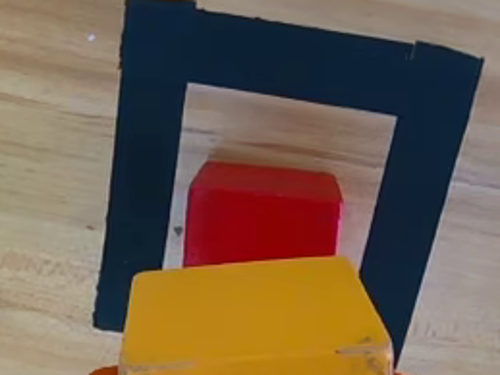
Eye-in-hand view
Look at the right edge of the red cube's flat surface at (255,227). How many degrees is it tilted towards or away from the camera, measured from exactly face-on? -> 4° towards
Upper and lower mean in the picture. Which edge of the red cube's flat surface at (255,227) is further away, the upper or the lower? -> lower
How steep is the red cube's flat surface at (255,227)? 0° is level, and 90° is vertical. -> 1°
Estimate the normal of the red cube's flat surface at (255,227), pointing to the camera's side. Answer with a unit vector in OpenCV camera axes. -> (-0.07, 0.19, -0.98)
